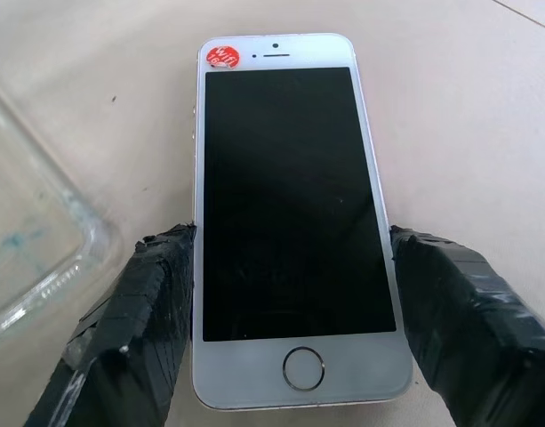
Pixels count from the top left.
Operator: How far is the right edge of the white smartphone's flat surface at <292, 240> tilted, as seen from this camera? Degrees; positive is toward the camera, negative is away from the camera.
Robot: -5
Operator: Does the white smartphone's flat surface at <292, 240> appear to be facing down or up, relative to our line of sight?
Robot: up
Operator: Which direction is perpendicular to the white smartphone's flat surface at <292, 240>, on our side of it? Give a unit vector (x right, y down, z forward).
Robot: x=0.03, y=-0.38, z=-0.93
